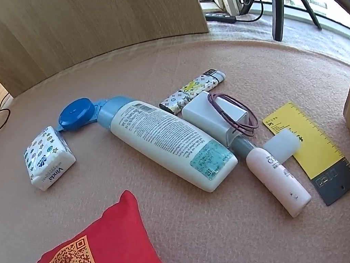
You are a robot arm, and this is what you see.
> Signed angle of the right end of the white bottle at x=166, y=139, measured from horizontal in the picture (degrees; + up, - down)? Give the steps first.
Ends: right x=227, y=179; left x=101, y=106
Result: -30
